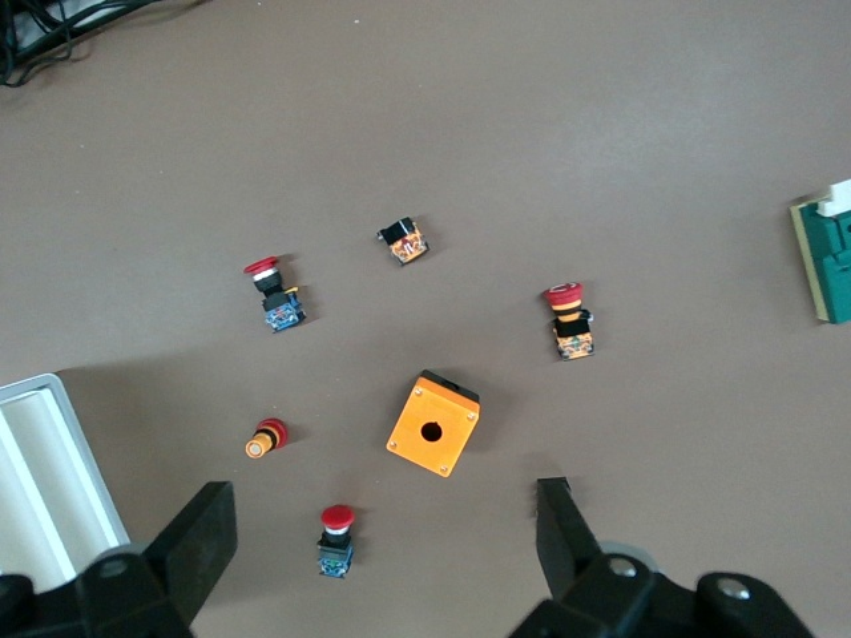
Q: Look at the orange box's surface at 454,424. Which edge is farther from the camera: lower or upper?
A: lower
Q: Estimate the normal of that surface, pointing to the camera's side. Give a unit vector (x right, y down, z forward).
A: [-0.13, 0.16, -0.98]
